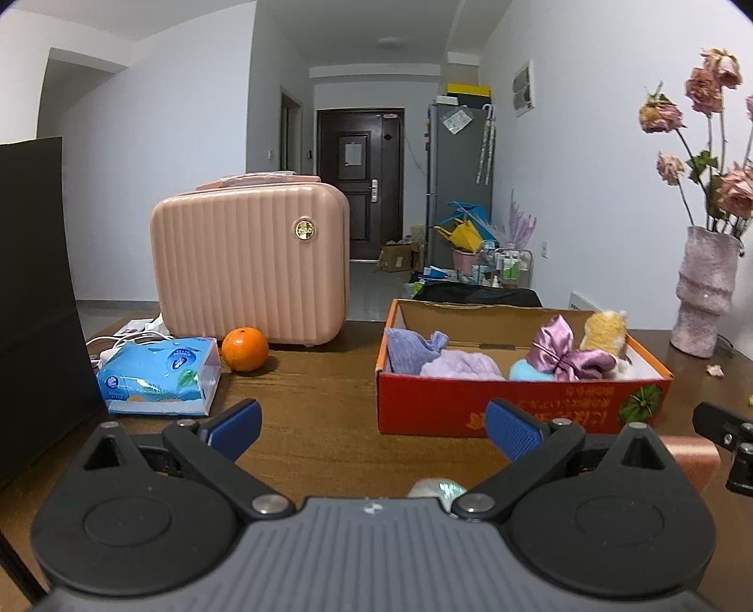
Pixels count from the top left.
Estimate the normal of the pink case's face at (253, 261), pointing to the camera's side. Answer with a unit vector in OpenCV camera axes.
[-0.02, 0.31, -0.95]
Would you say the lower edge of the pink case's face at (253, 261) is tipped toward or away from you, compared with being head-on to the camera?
Away.
